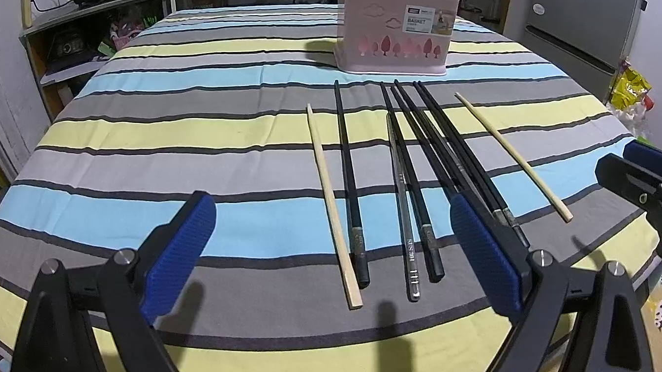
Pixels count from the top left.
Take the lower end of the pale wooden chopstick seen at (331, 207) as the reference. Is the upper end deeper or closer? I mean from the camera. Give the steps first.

Ends: upper (308, 104); lower (356, 308)
Axis, lower to upper (right, down, forward): (-0.18, -0.72, 0.67)
Result: Deeper

